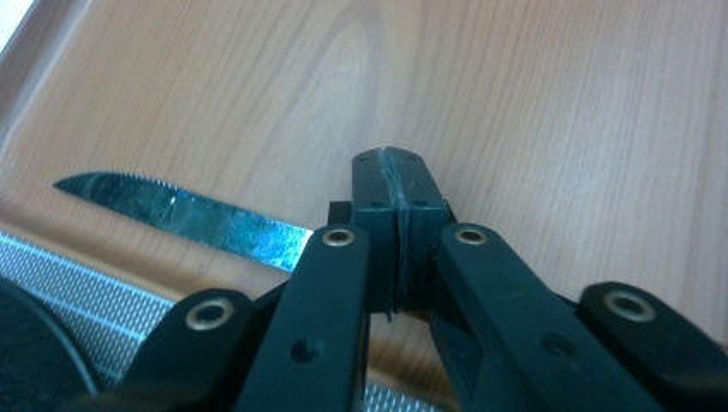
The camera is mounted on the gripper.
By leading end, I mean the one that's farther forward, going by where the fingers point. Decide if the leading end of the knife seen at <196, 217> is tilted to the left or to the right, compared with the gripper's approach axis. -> Left
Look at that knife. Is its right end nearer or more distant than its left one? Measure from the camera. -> Nearer
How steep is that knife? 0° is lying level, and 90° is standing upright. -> 0 deg
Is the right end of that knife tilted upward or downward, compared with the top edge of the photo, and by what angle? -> Down by 18 deg
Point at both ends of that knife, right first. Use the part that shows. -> <305, 252> and <59, 172>
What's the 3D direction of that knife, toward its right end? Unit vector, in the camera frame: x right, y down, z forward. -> (0.93, 0.25, -0.28)
